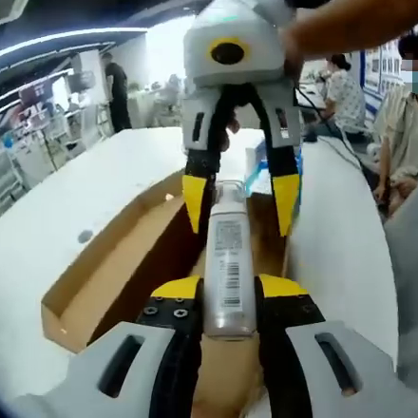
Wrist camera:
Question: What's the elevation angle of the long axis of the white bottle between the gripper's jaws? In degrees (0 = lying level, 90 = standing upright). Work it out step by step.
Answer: Ends: lower <229, 339>; upper <229, 181>
Axis, upper to lower (right, down, forward): x=-0.08, y=0.69, z=-0.72
Up: x=-0.12, y=-0.76, z=-0.64
Result: 3°

